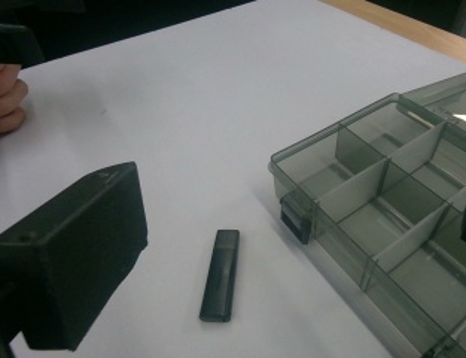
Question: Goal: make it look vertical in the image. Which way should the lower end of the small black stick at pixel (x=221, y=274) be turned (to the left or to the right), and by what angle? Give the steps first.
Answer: Ends: lower (x=213, y=322); upper (x=230, y=229)
Result: Turn it right by 10°.

